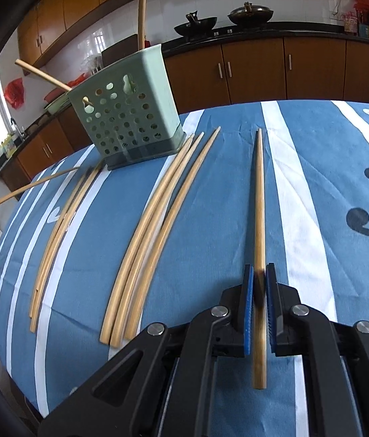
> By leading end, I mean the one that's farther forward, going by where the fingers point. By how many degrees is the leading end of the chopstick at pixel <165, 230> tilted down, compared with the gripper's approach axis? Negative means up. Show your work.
Ends: upper <219, 126>; lower <128, 339>
Axis, lower to upper (right, down, forward): x=0.34, y=-0.79, z=0.51
Fingers: x=0.34, y=-0.26, z=0.90
Result: -38
